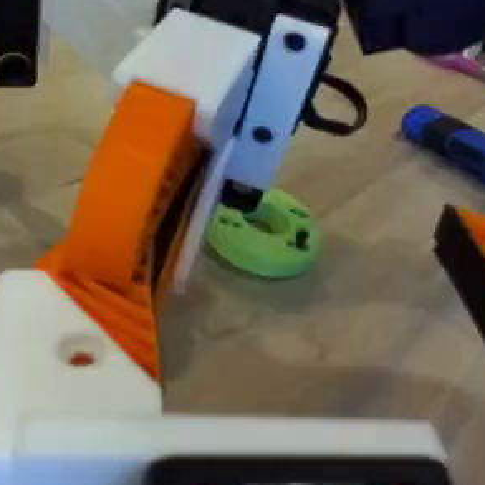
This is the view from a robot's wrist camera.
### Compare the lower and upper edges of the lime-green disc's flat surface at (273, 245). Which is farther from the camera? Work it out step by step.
Normal (right, down, forward): x=0.33, y=-0.71, z=-0.62
Result: The upper edge

